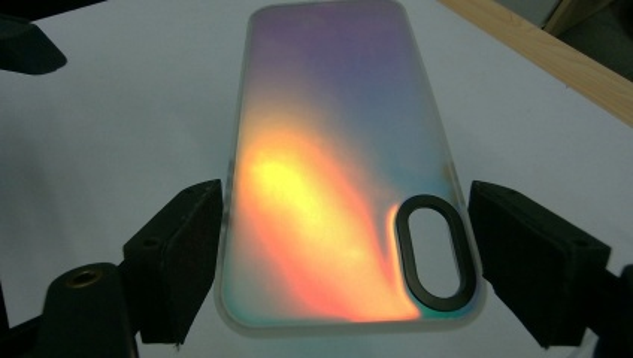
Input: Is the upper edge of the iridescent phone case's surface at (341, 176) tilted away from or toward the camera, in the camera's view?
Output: Away.
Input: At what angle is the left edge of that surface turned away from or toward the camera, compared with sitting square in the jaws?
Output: Away by 3 degrees.
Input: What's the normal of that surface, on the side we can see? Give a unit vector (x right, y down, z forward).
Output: (-0.04, -0.48, -0.87)
